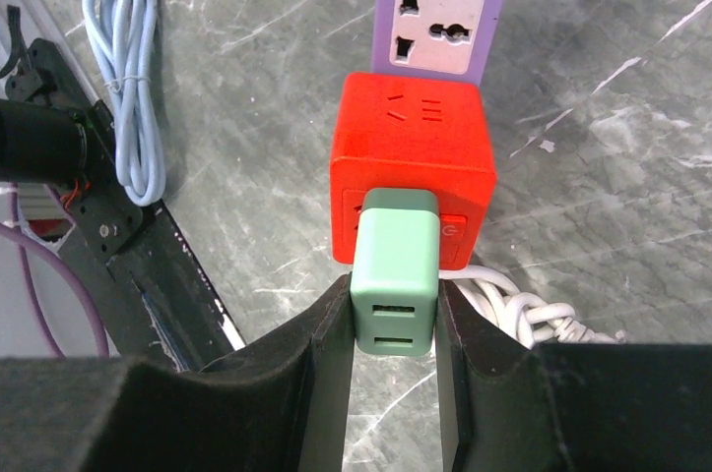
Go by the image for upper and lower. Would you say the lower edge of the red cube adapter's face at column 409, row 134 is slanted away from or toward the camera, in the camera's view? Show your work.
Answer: Normal (right, down, forward): x=0.01, y=-0.63, z=-0.77
Result: Toward.
